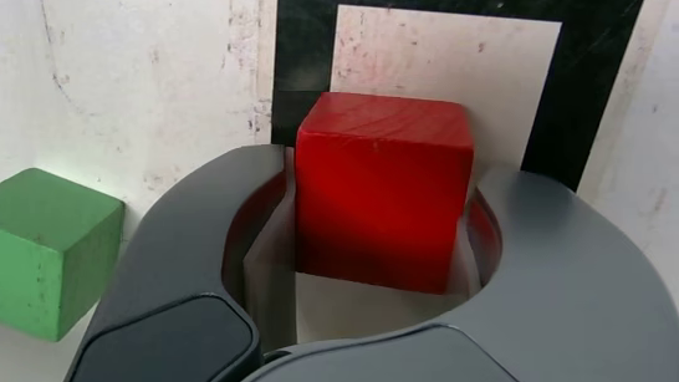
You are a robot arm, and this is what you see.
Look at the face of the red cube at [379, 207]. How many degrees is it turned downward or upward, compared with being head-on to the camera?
14° downward
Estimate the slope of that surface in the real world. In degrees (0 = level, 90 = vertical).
11°
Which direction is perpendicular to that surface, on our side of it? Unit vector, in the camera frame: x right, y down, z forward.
x=-0.14, y=0.21, z=-0.97
